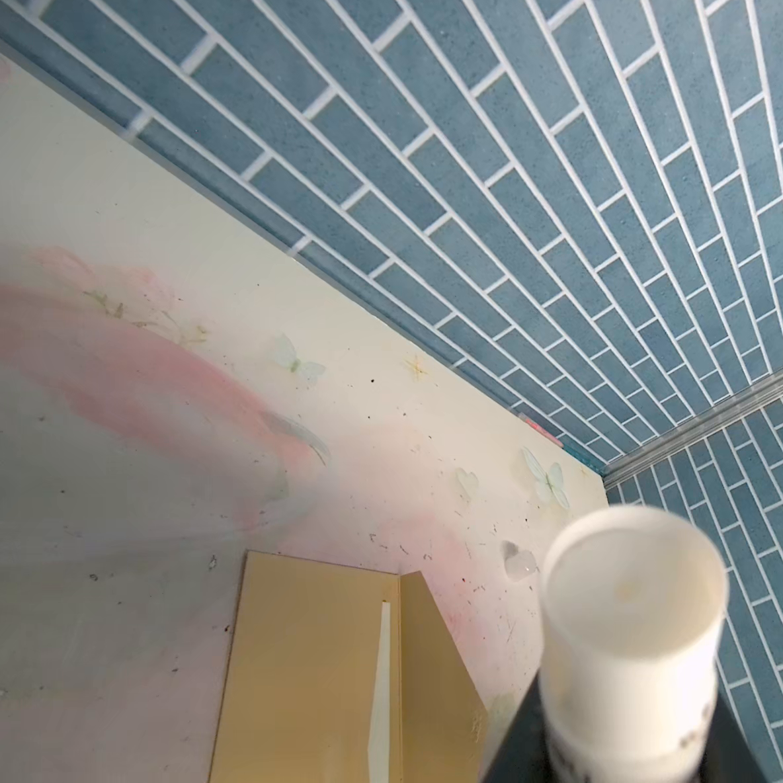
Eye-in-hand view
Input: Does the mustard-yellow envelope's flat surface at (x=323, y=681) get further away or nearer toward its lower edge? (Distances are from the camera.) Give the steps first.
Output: Normal (right, down, forward): [0.66, -0.48, -0.58]
Result: Nearer.
